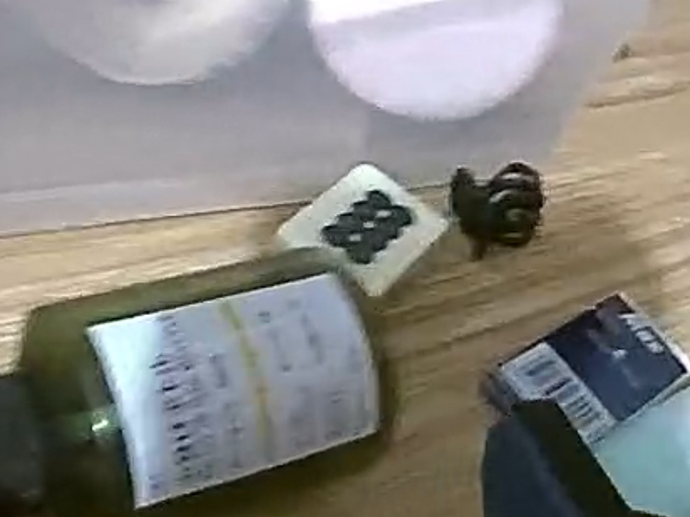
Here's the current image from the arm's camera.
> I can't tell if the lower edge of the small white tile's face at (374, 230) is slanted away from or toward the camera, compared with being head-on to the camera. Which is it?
Toward.
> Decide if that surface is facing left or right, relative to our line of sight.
Right.
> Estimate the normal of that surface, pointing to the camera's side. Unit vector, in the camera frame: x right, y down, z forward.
(0.30, -0.65, -0.70)
